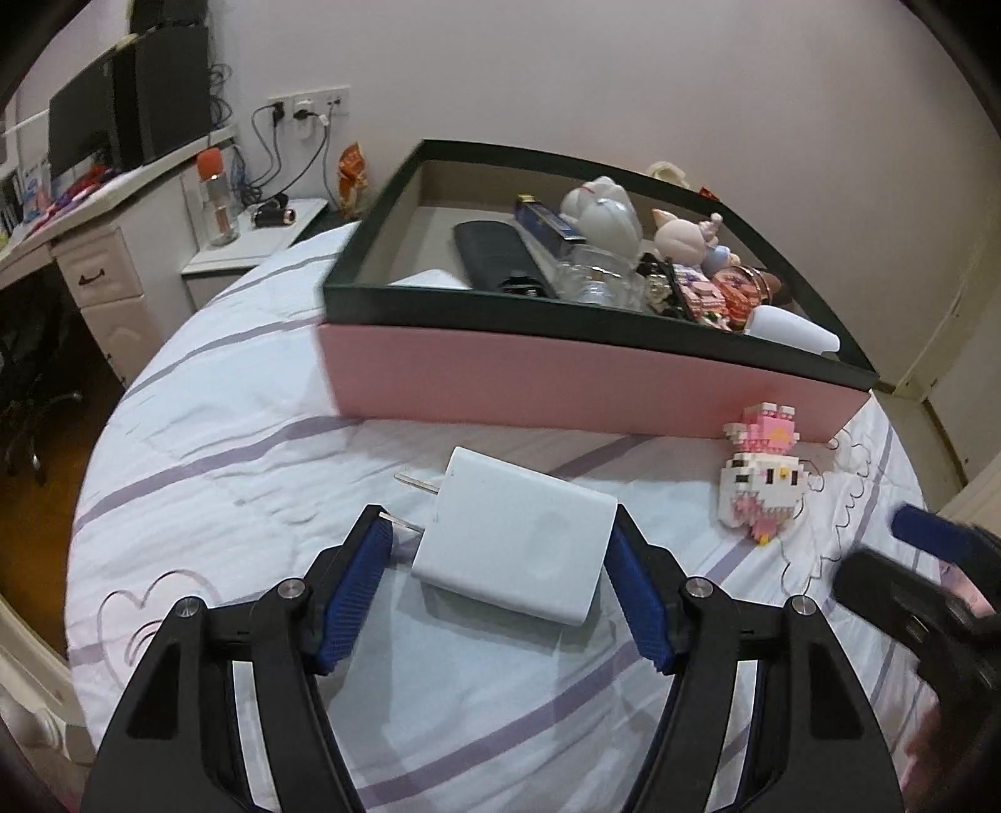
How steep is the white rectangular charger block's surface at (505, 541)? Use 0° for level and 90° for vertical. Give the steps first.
Normal (right, down, forward): x=0.05, y=-0.28, z=-0.96
Up: x=0.15, y=-0.63, z=-0.76
Result: 24°

